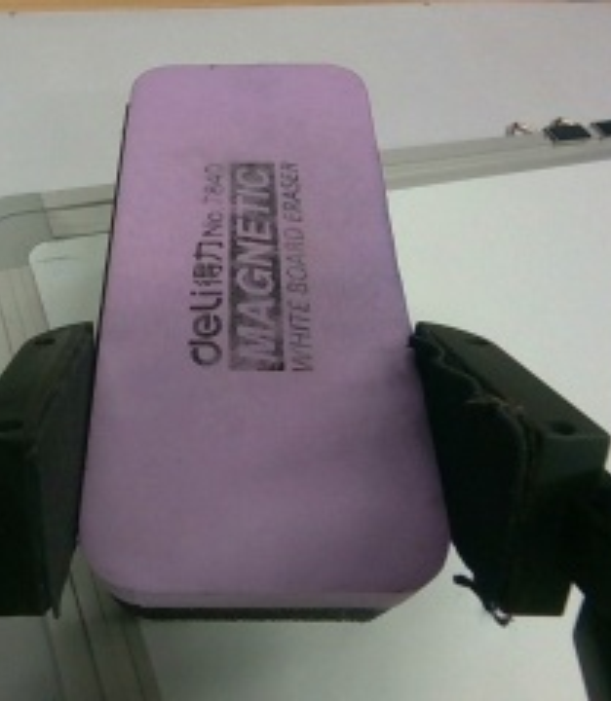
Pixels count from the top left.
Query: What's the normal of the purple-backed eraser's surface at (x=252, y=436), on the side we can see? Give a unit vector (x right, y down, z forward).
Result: (0.16, -0.45, -0.88)
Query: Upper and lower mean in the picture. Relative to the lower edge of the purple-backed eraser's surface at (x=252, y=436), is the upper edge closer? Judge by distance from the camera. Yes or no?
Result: no
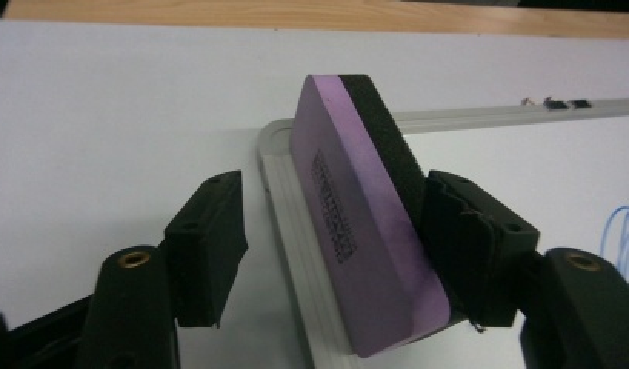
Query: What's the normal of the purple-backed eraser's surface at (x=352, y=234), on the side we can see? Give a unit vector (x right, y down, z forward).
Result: (-0.92, 0.09, -0.39)
